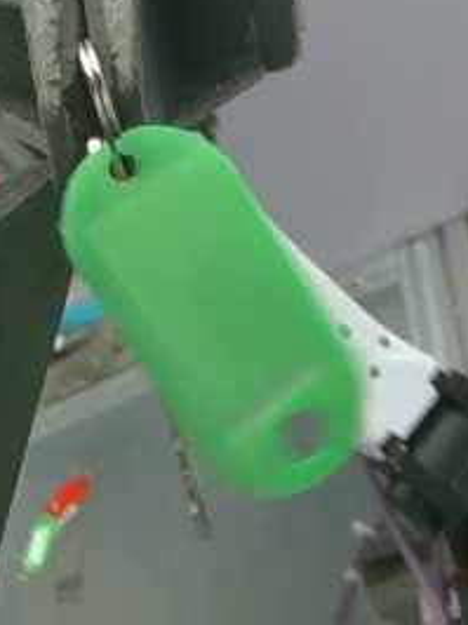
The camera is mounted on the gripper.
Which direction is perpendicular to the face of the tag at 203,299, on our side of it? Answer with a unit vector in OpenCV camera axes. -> x=0.16, y=0.07, z=-0.98
